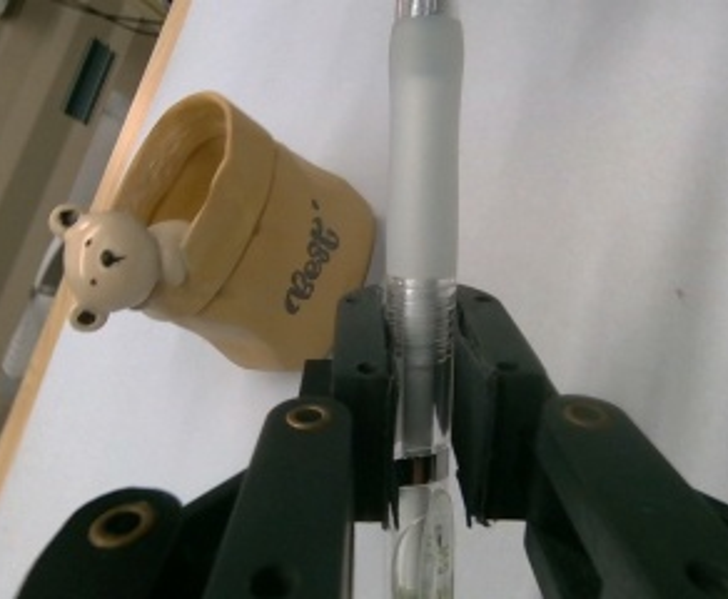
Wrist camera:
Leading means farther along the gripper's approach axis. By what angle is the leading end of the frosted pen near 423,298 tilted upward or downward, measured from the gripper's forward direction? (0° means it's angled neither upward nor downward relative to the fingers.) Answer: Upward by 69 degrees
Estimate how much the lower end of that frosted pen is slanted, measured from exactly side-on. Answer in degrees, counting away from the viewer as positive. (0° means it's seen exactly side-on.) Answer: -4
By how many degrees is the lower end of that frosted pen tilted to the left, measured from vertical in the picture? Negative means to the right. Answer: 0
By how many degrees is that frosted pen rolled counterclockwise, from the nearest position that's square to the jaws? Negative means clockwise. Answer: -1
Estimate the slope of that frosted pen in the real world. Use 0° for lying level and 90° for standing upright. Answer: 16 degrees
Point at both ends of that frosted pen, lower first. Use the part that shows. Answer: 421,597 and 424,0
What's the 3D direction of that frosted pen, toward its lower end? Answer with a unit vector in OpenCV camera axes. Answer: x=-0.01, y=1.00, z=-0.05
